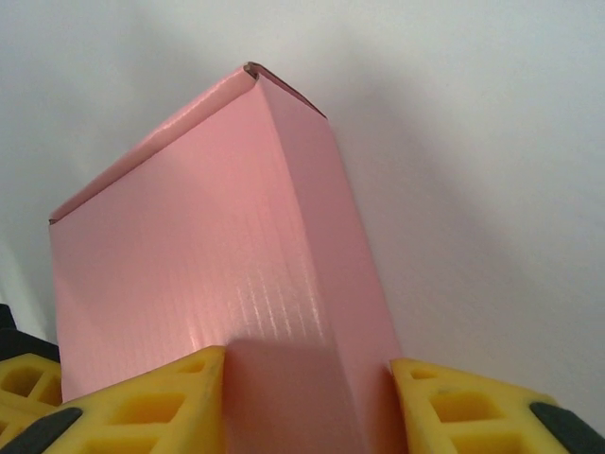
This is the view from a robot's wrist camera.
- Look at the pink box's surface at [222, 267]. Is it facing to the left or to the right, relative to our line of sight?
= Left.
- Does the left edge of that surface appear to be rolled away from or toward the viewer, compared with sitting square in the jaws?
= Away.
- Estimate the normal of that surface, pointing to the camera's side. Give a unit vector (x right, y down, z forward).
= (-0.49, -0.07, -0.87)
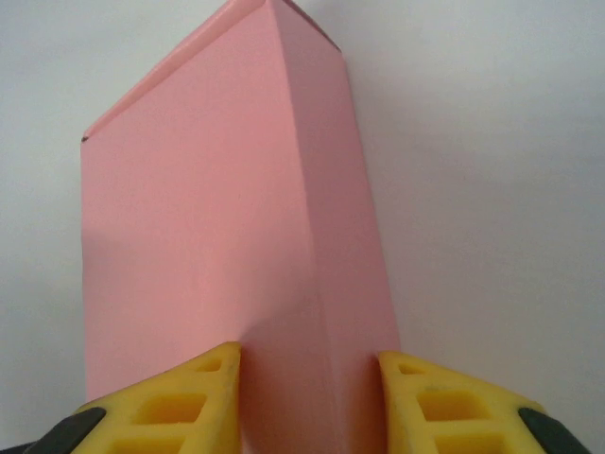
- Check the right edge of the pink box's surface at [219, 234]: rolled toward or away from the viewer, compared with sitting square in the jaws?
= Toward.
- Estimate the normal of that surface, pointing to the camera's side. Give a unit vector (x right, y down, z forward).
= (-0.58, -0.08, -0.81)
